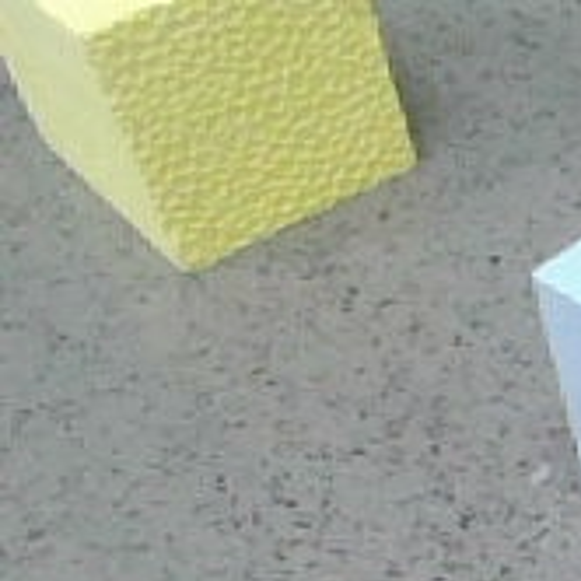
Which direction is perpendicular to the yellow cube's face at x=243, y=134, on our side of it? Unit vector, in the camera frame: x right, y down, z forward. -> [0.49, 0.47, -0.73]
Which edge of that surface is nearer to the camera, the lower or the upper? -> The upper edge.
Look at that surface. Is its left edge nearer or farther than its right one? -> Nearer.
